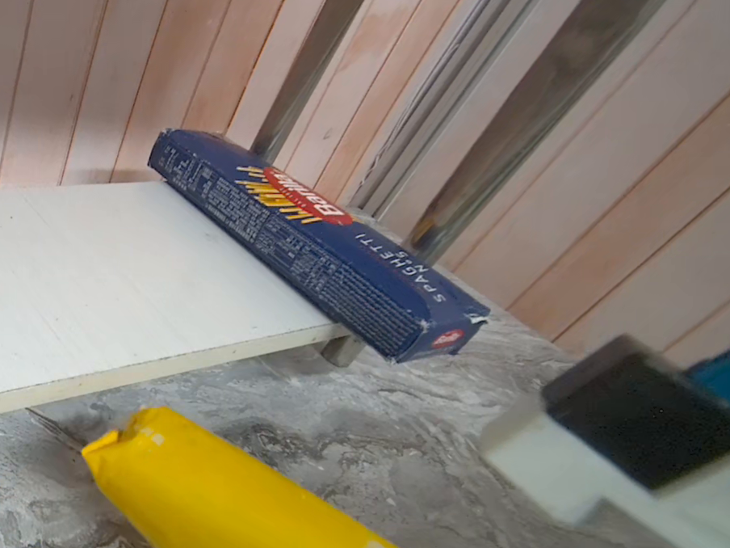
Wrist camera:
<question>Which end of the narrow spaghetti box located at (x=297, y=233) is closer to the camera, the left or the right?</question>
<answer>the right end</answer>
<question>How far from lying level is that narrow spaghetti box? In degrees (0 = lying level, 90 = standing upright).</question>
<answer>1 degree</answer>
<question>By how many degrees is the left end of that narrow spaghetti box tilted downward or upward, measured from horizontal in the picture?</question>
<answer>35 degrees upward</answer>
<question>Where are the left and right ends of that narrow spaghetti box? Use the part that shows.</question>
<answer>(x=159, y=137) and (x=461, y=348)</answer>
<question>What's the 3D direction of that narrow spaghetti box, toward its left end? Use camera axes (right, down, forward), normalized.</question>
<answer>(-0.72, -0.59, 0.36)</answer>
